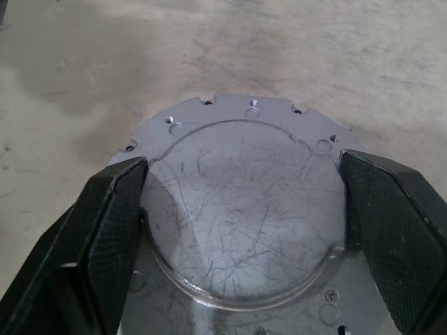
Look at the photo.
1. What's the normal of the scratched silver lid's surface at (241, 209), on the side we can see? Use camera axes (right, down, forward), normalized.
[-0.02, -0.45, -0.89]
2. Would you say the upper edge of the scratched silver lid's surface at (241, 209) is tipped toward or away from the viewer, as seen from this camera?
Away
